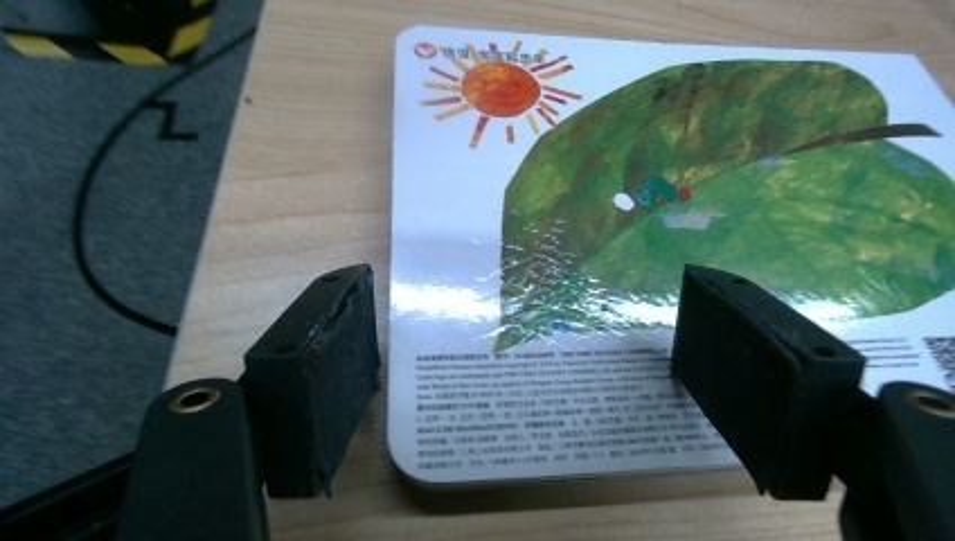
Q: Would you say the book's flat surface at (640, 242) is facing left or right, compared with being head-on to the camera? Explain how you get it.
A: Normal (right, down, forward): x=0.10, y=-0.46, z=-0.88
Result: right
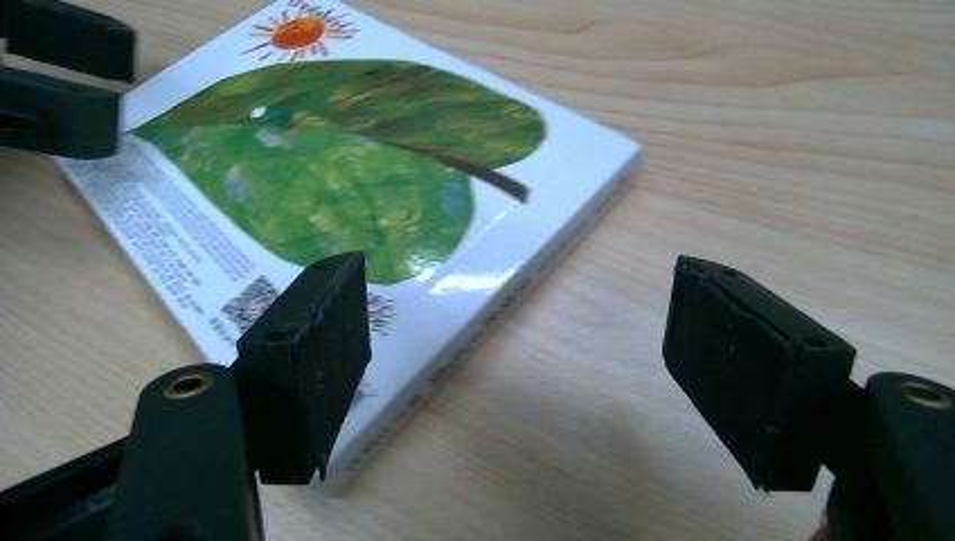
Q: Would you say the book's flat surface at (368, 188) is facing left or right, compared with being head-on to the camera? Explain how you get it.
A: Normal (right, down, forward): x=-0.12, y=-0.50, z=-0.86
Result: left
